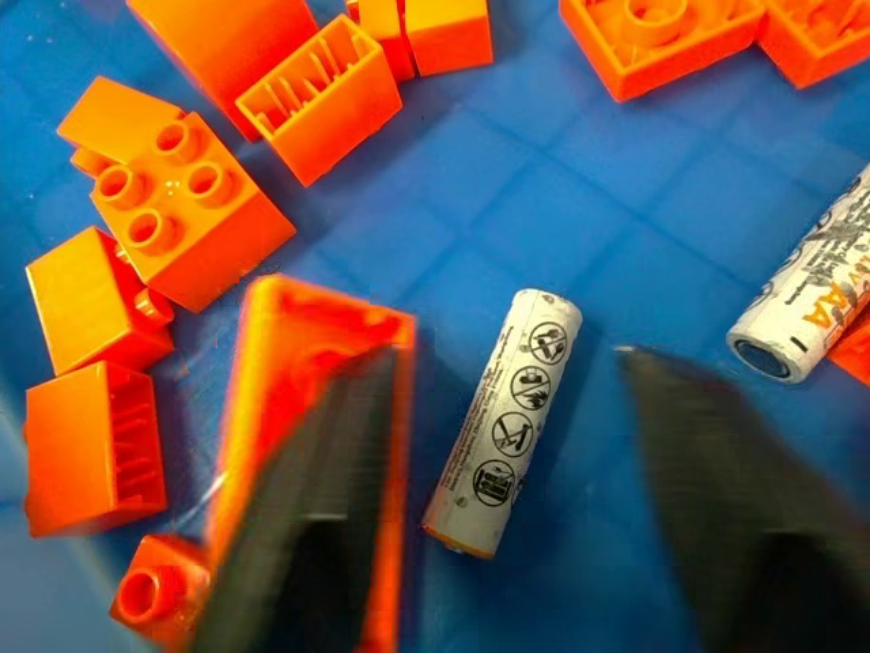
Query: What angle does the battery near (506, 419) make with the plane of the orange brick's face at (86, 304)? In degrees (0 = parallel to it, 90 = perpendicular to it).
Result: 3°
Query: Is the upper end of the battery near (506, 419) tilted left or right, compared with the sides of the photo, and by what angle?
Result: 21° right
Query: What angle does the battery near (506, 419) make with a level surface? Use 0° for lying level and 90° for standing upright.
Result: 5°
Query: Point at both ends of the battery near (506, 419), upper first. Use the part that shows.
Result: (554, 294) and (455, 550)
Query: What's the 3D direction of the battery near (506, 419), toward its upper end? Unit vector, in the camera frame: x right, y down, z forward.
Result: [0.38, -0.91, 0.17]
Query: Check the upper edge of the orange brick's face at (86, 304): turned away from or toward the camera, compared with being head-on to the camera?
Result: Away from the camera
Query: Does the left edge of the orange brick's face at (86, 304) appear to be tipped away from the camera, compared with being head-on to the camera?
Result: Yep
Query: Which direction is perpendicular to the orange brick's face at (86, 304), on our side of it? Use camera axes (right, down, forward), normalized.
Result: [-0.17, -0.31, -0.94]
